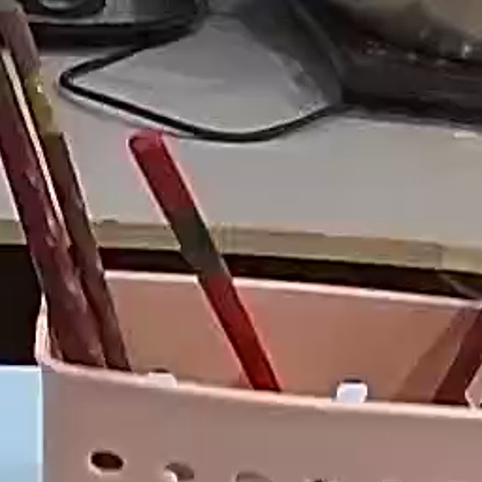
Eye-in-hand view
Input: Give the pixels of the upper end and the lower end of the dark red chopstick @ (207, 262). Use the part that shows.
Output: (139, 131) and (271, 395)
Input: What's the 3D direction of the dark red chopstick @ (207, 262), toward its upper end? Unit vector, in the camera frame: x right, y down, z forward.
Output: [-0.33, -0.73, -0.60]
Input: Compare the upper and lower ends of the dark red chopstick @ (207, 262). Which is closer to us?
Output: Upper.
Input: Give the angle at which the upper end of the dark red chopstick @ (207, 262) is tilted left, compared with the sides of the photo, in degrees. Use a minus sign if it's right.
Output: 27
